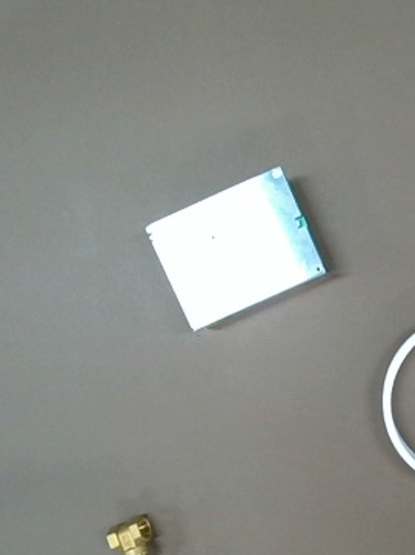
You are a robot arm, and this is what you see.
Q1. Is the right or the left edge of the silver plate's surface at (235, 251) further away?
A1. the left edge

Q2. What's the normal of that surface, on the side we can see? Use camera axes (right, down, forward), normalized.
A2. (-0.27, -0.01, -0.96)

